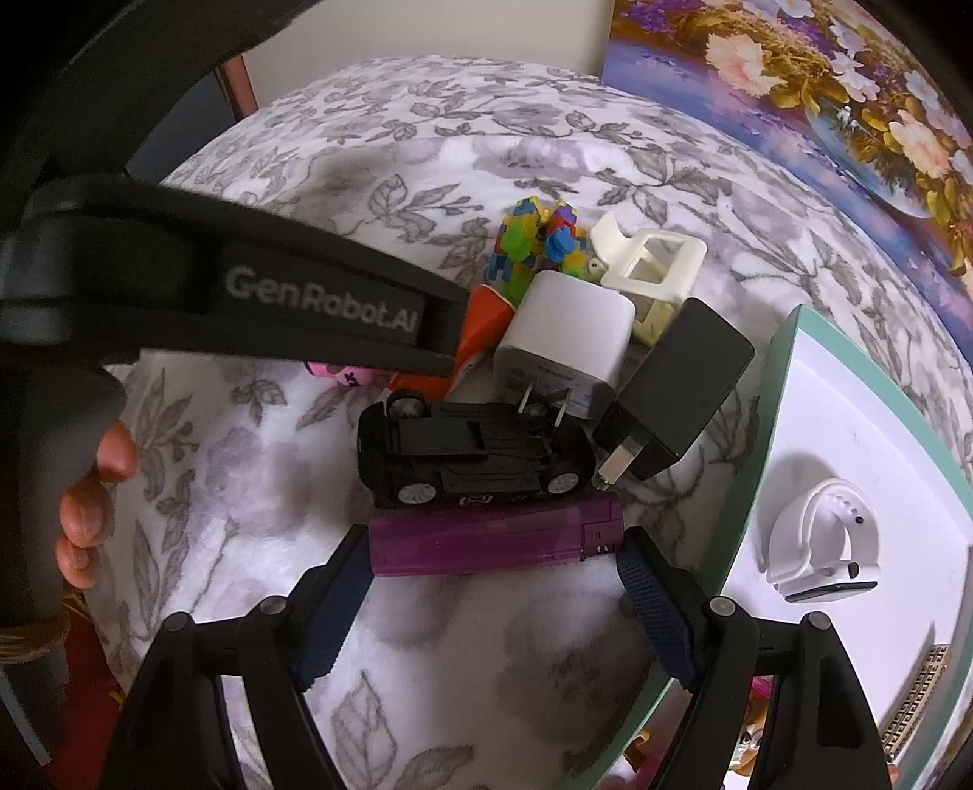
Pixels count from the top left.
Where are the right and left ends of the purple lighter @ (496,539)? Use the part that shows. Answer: (623,522) and (368,547)
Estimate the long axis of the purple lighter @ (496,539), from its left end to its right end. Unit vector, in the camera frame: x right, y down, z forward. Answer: [1.00, -0.09, 0.02]
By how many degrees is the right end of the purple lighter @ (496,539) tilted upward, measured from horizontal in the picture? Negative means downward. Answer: 5
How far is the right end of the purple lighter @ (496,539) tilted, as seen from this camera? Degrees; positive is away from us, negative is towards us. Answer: 1
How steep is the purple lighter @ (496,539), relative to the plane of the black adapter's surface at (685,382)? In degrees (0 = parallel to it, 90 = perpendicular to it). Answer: 7 deg
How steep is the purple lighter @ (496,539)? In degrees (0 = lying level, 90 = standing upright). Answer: 3 deg
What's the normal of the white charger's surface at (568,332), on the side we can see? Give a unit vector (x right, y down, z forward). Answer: [-0.03, -0.49, -0.87]
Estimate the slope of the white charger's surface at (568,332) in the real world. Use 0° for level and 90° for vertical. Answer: 4 deg
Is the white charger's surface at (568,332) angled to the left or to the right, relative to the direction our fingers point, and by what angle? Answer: 1 deg to the left
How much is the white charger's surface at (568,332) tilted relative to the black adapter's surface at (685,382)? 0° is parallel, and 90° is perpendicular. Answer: 11 deg
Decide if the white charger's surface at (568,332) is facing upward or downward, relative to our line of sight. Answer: Upward
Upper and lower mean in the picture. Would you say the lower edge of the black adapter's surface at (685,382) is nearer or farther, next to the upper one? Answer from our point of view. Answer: Nearer
